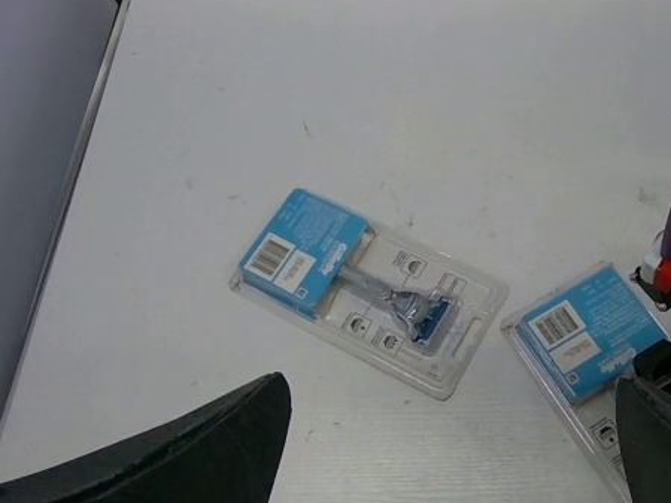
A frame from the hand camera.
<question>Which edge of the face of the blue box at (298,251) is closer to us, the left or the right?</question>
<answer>right</answer>
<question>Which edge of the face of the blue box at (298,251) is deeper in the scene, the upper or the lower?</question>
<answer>upper</answer>
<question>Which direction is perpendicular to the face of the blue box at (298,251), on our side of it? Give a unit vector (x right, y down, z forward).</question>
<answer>(-0.22, -0.44, -0.87)</answer>
